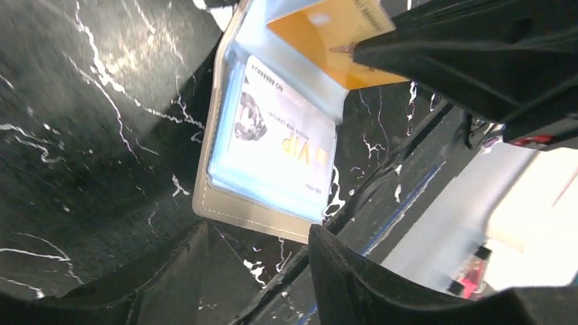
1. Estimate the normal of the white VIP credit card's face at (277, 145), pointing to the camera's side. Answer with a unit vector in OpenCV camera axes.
(0.79, 0.00, -0.62)
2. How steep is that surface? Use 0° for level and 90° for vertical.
22 deg.
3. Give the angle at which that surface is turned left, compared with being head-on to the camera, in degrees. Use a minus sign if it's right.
-50
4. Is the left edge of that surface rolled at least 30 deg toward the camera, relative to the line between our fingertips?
Yes.
